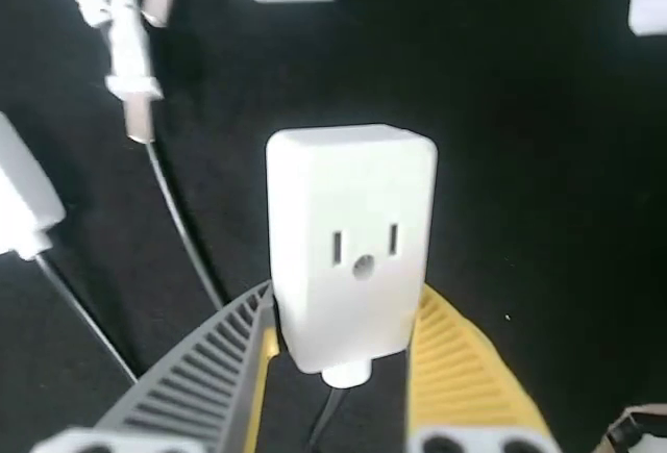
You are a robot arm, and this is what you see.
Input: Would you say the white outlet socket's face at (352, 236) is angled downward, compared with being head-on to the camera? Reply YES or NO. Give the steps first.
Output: Normal (right, down, forward): (0.28, 0.34, -0.90)
Result: YES
